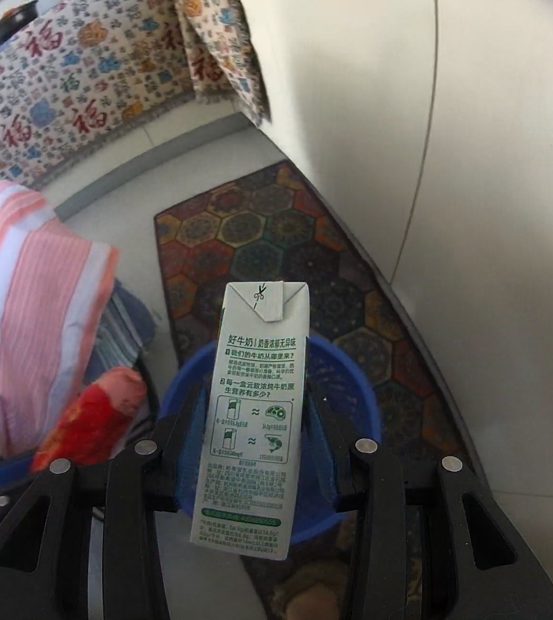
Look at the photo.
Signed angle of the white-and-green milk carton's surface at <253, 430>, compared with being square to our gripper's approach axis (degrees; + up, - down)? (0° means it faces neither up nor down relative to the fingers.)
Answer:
41
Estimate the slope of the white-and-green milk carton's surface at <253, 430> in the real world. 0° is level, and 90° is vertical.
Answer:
5°
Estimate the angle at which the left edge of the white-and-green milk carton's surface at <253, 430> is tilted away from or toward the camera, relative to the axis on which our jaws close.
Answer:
7° away from the camera
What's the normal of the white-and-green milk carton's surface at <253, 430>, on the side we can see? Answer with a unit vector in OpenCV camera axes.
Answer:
(-0.05, -0.45, -0.89)
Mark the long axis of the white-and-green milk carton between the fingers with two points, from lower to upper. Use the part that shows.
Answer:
<244, 557> and <266, 279>
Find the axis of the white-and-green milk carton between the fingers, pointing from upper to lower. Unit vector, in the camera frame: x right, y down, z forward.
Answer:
(-0.04, 0.89, -0.45)
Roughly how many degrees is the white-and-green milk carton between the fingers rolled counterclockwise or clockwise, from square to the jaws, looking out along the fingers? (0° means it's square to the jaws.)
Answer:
6° clockwise
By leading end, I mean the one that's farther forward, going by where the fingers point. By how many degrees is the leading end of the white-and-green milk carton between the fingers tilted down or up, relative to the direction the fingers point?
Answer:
50° up
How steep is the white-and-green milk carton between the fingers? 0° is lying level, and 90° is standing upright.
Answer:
1°
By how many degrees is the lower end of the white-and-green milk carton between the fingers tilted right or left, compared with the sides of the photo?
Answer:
4° left
